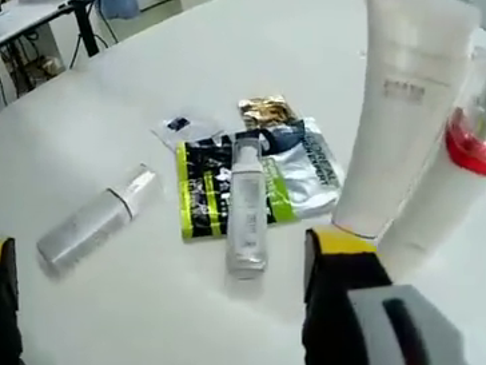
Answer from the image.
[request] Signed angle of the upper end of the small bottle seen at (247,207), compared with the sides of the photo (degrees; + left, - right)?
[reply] 0
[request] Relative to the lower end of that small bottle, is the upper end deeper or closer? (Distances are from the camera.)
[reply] Deeper.
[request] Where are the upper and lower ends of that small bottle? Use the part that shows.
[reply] (246,137) and (245,277)
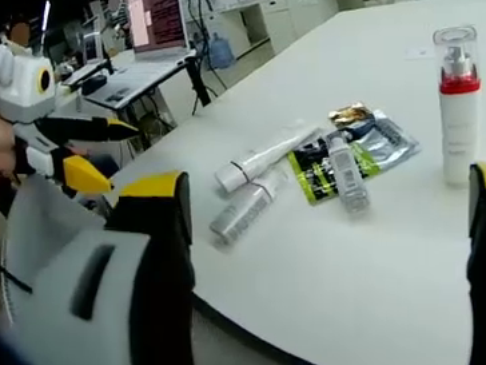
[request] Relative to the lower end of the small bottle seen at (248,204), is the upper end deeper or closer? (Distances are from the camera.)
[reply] Deeper.
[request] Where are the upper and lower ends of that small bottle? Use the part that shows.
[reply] (279,170) and (217,237)
